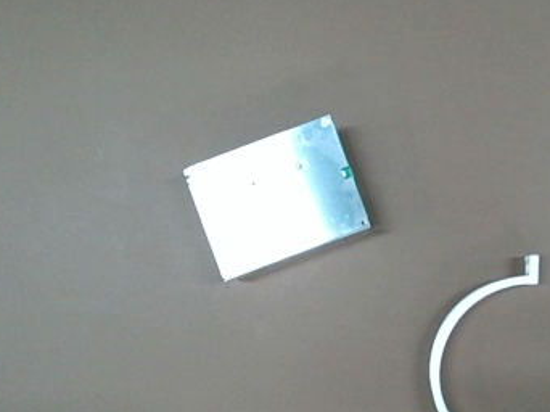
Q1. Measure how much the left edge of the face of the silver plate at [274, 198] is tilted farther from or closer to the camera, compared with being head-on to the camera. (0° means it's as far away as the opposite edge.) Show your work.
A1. Normal (right, down, forward): (-0.19, -0.08, -0.98)
Result: Farther by 11°.

